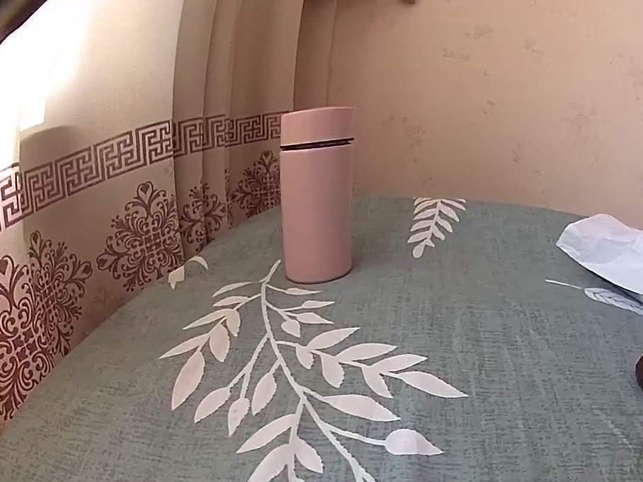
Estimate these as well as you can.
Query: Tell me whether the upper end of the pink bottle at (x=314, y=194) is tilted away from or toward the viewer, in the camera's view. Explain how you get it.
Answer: Ends: upper (x=313, y=108); lower (x=320, y=282)
Axis, lower to upper (right, down, forward): (-0.10, -0.95, -0.29)
Result: Toward the viewer
